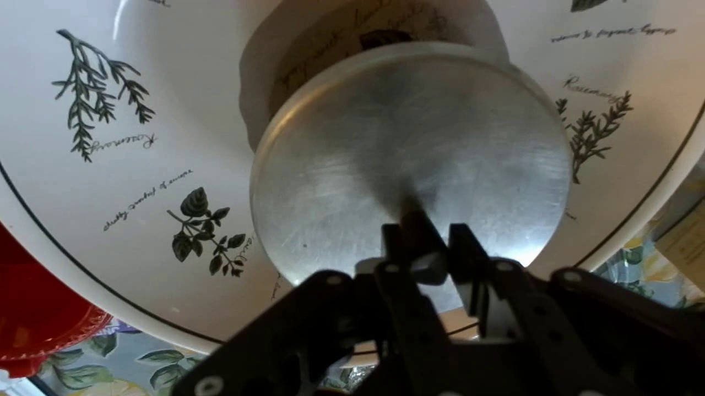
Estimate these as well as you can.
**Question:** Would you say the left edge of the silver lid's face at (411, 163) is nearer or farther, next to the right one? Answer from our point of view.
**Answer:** Nearer

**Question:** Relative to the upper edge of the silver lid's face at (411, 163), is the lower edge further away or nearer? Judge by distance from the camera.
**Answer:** Further away

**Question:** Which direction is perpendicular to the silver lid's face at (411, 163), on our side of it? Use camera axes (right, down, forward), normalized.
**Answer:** [0.10, 0.51, -0.85]

